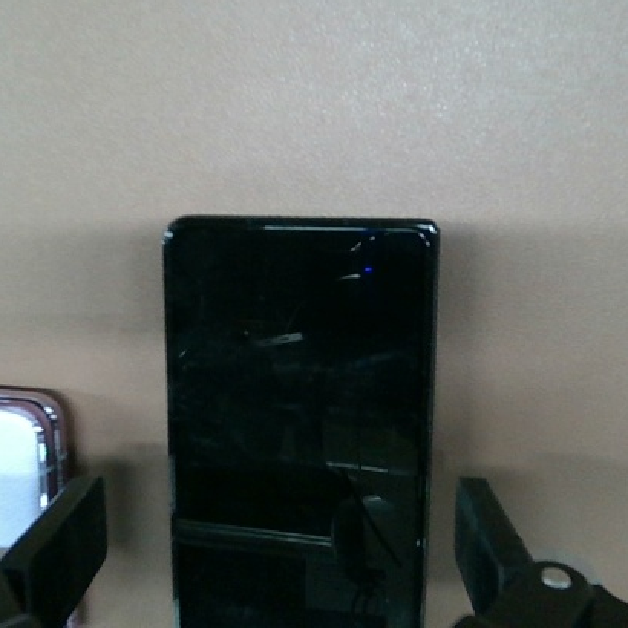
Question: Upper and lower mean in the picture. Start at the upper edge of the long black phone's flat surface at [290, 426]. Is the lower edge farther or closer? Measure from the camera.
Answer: Farther

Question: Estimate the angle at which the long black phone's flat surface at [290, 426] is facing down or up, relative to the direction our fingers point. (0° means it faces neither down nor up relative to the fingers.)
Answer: Down by 3°

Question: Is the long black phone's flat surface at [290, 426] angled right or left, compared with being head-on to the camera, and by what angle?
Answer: Left by 9°

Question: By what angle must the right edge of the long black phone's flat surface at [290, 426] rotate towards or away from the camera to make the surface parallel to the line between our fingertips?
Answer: Turn it away from the camera by 6°

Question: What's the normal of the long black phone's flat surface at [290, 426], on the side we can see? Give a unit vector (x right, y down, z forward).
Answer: x=-0.11, y=0.22, z=-0.97

